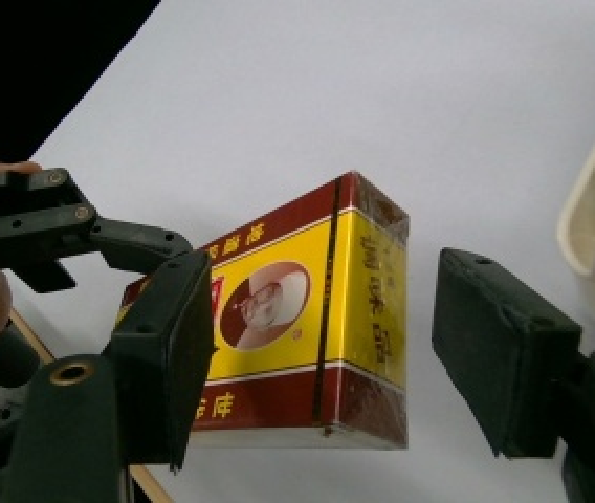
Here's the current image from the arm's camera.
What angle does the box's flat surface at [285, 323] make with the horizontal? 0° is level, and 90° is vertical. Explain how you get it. Normal (right, down, forward): (-0.66, -0.42, -0.62)
Up: (-0.45, -0.48, -0.76)
Result: 15 deg
